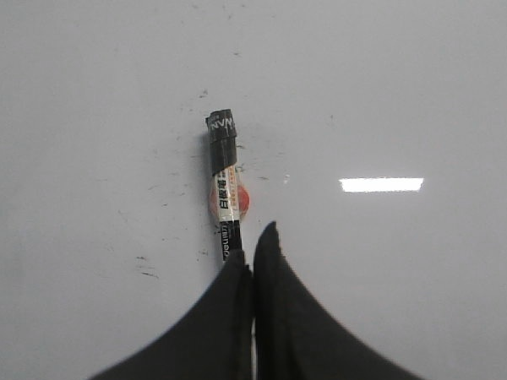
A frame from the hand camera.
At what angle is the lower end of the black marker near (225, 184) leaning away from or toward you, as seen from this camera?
Toward by 3 degrees.
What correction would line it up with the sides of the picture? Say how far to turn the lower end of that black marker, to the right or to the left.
Turn it left by 5 degrees.
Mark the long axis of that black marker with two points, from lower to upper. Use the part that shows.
(231, 259) and (219, 109)
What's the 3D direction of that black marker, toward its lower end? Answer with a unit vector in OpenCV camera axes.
x=0.09, y=1.00, z=-0.02
